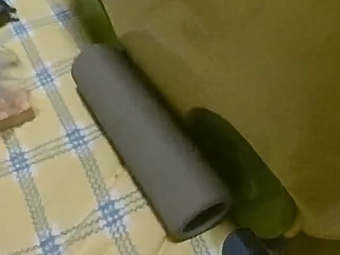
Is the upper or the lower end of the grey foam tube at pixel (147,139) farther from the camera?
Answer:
the upper end
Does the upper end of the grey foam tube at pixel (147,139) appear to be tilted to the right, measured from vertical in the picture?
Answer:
no
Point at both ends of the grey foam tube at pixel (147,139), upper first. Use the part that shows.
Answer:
(82,50) and (209,229)
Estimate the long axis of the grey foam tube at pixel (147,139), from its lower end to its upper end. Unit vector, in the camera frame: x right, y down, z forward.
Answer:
x=-0.53, y=-0.69, z=0.49
